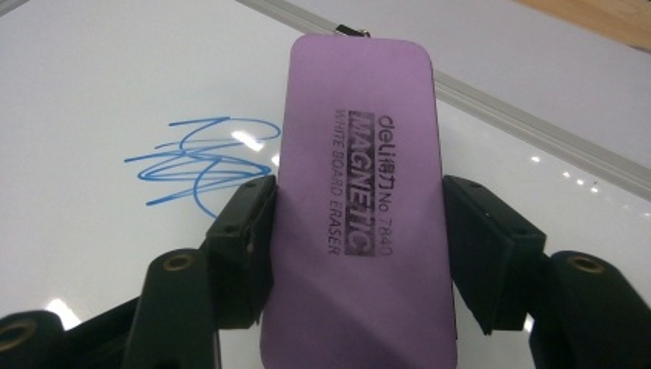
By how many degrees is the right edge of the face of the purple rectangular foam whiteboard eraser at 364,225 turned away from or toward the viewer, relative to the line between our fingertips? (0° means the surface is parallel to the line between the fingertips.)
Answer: 1° toward the viewer
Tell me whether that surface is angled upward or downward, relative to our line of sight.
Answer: upward
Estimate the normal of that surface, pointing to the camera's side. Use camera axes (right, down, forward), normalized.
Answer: x=-0.01, y=-0.30, z=-0.95
